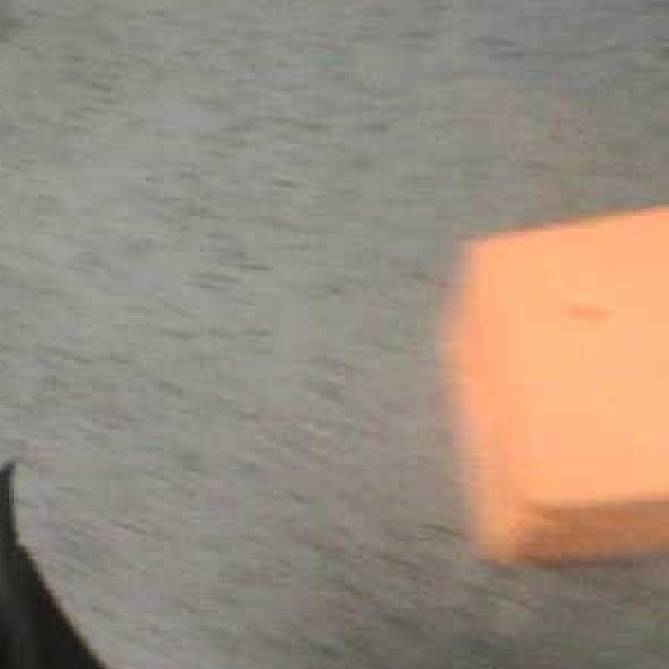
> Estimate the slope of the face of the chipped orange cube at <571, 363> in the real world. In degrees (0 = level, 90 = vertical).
1°
